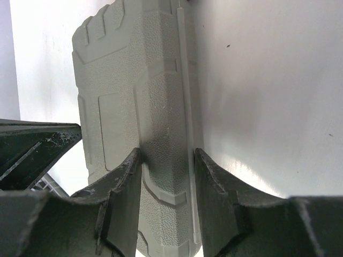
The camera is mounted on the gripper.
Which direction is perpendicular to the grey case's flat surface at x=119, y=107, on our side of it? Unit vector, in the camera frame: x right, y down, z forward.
[-0.68, 0.10, -0.73]
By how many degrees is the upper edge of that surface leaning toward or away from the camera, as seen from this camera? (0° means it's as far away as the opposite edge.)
4° toward.
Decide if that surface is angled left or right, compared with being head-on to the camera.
Left.
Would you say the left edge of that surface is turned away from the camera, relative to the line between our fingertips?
Yep.
